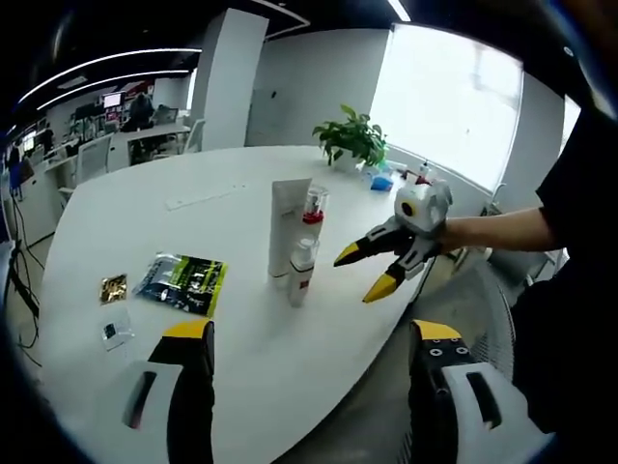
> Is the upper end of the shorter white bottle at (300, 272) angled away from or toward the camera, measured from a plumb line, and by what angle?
Away from the camera by 4°
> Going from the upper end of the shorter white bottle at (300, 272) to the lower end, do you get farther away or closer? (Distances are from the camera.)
Farther away
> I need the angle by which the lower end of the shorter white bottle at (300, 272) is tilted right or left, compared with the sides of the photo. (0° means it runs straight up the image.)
Left by 11°
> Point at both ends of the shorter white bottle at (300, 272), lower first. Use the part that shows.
(294, 306) and (307, 237)
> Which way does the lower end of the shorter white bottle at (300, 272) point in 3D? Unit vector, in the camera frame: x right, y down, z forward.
[-0.17, 0.87, 0.47]
